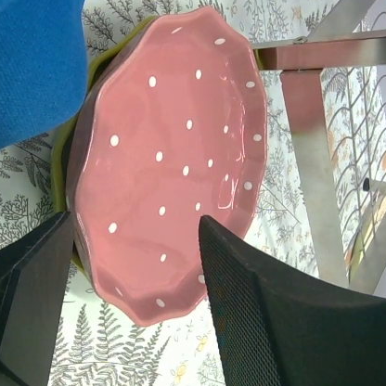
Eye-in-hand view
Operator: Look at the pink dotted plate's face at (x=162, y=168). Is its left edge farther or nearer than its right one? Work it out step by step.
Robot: Normal (right, down, forward): [0.80, 0.23, -0.55]
Result: nearer
